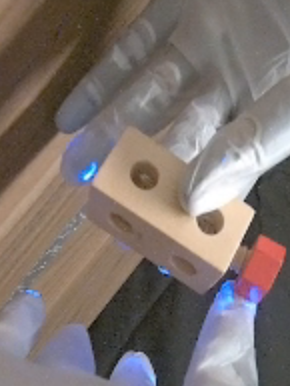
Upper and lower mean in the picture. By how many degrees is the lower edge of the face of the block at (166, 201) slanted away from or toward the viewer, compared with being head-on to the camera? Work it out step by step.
Normal (right, down, forward): (0.10, -0.46, -0.88)
Result: 27° toward the viewer
